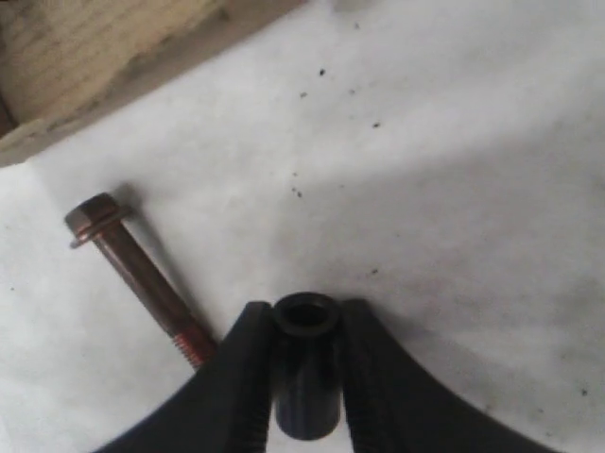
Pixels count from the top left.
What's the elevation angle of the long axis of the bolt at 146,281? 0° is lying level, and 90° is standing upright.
7 deg
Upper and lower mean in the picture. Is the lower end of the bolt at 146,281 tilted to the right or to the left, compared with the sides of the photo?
To the right
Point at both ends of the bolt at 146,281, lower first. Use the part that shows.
208,359 and 83,202
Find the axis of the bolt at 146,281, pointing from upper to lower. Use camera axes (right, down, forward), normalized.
[0.56, 0.80, 0.22]
